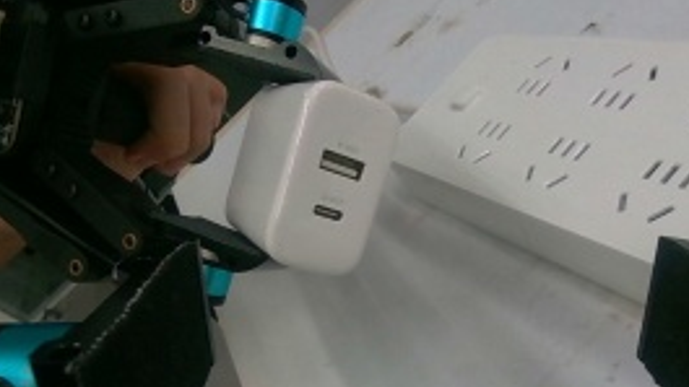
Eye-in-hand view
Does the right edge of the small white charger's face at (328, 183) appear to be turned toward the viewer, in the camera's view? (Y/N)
N
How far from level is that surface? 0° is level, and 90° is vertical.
78°
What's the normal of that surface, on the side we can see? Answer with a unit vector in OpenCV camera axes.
x=0.30, y=0.10, z=-0.95
